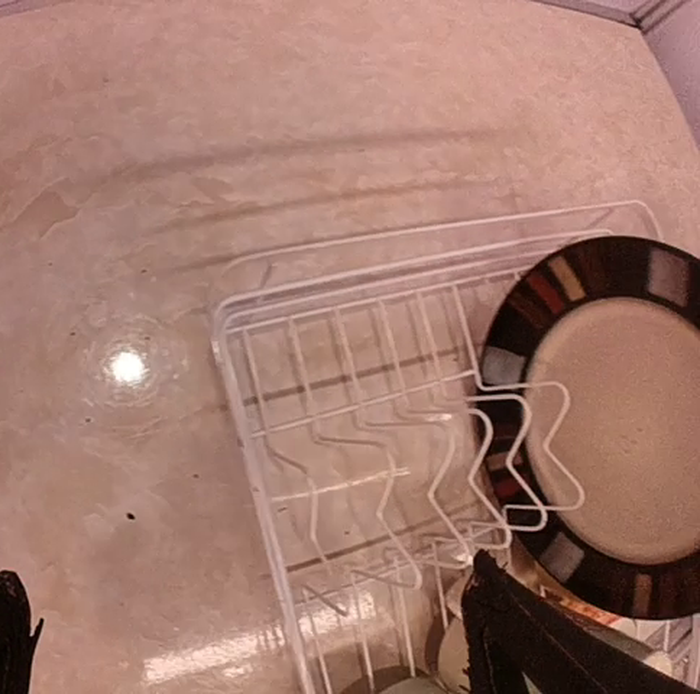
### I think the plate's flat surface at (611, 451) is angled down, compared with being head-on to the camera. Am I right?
Yep

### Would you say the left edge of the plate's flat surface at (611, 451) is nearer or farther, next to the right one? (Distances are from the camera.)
Farther

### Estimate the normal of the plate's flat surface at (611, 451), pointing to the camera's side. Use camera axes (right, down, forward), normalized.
(-0.78, 0.17, -0.60)

